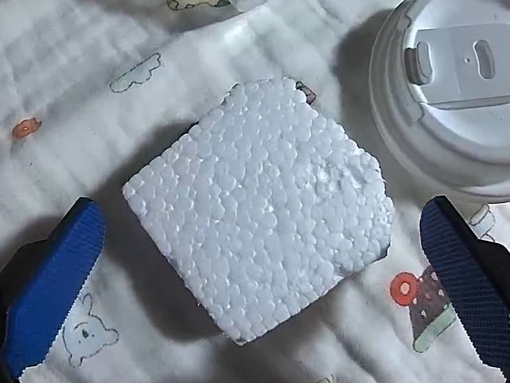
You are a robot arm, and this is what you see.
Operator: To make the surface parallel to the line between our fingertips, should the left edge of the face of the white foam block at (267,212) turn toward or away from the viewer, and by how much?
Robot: 0 degrees
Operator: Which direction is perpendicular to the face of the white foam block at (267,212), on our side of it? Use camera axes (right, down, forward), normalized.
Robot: x=0.00, y=-0.13, z=-0.99
